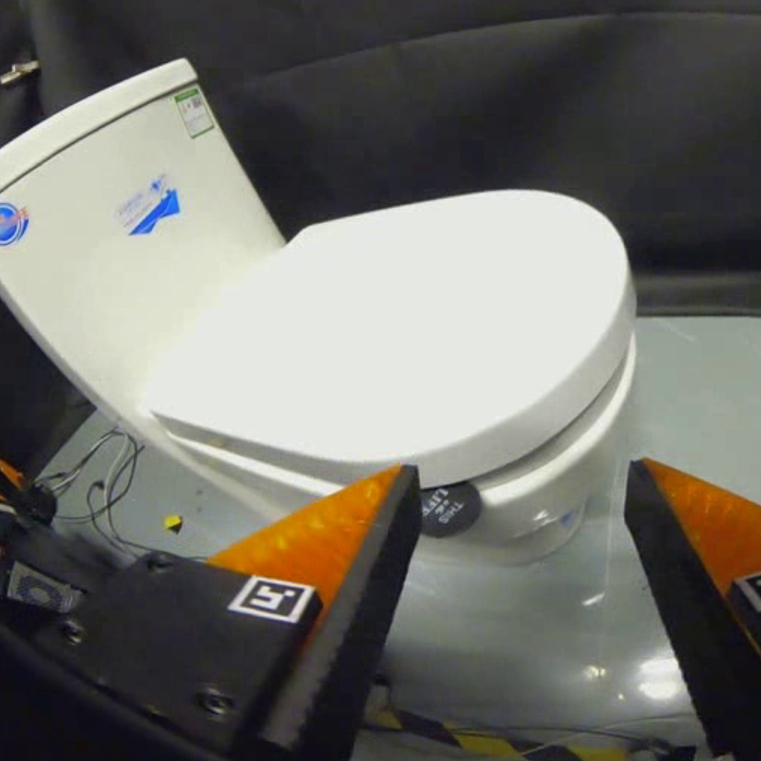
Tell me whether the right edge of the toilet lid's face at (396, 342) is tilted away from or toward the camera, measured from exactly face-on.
Toward the camera.

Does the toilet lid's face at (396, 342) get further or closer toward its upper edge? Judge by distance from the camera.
Further.

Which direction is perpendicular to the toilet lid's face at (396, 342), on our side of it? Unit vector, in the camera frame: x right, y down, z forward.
x=-0.52, y=-0.57, z=-0.64

